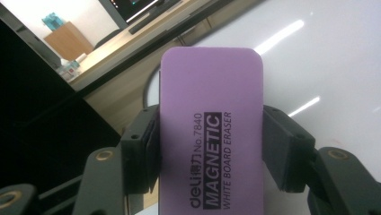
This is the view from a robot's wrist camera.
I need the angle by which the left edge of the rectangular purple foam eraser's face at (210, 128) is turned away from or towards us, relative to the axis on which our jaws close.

away from us by 1°

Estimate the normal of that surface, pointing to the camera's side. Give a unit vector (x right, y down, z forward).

[-0.01, 0.05, -1.00]

